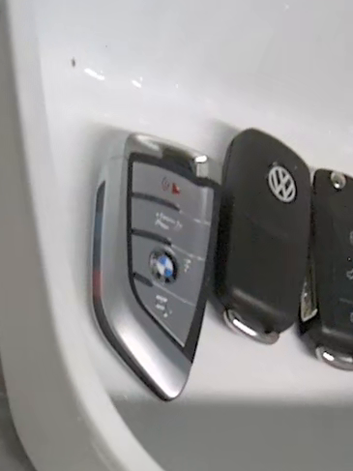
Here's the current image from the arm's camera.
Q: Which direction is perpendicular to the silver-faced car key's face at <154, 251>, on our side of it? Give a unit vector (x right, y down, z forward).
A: (0.53, -0.42, -0.73)
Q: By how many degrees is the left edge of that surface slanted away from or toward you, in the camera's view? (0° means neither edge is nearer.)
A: toward me by 34 deg
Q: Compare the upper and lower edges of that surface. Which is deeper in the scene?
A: the upper edge
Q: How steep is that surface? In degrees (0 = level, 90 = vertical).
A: 2 deg
